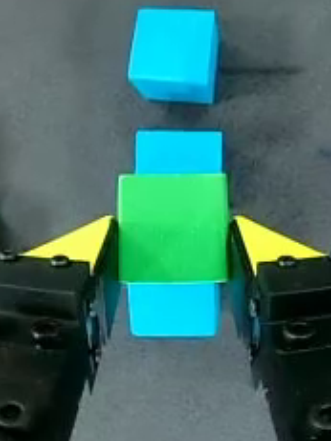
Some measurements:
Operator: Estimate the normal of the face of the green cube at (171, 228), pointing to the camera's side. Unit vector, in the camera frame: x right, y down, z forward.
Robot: (-0.06, -0.04, -1.00)
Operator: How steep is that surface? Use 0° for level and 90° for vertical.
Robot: 8°
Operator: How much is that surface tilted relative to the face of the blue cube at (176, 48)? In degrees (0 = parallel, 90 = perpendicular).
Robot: 8°
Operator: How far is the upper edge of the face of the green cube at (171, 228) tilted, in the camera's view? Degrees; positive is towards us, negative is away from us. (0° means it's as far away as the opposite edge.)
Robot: -1
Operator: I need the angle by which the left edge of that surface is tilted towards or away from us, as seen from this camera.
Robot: away from us by 3°
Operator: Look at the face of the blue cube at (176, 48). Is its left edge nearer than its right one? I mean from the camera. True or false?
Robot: false
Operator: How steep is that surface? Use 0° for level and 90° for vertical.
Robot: 1°
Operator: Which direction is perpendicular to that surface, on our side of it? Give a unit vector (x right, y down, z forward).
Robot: (-0.17, 0.04, -0.98)
